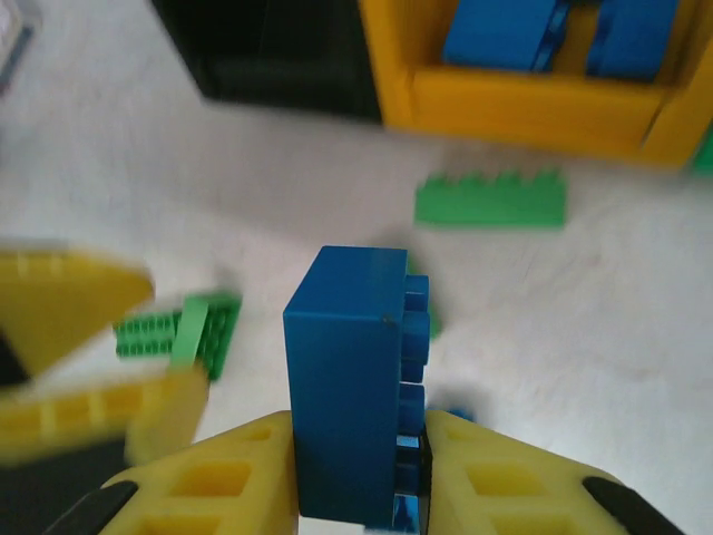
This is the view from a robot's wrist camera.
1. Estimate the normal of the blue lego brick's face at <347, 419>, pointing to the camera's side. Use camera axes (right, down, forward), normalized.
x=-0.14, y=0.35, z=-0.93
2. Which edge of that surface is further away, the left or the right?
Left
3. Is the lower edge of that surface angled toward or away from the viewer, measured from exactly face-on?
Away
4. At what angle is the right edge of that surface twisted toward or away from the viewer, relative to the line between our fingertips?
8° toward
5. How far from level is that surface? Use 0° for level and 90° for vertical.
24°
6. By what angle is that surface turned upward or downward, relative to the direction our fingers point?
6° up
